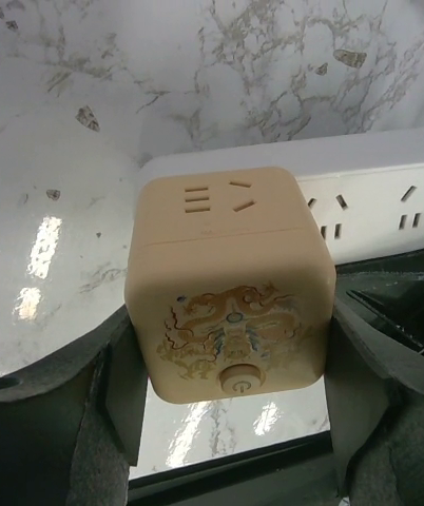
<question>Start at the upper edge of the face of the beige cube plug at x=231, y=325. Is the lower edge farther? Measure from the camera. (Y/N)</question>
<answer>Y</answer>
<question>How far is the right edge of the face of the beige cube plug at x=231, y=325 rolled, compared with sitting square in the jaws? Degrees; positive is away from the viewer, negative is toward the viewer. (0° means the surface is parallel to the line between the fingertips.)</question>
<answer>8</answer>
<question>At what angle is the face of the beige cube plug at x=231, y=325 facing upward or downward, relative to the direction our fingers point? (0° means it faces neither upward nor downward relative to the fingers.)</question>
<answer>upward by 16 degrees</answer>
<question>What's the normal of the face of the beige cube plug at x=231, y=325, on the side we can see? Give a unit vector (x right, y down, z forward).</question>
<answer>[0.07, 0.56, -0.83]</answer>
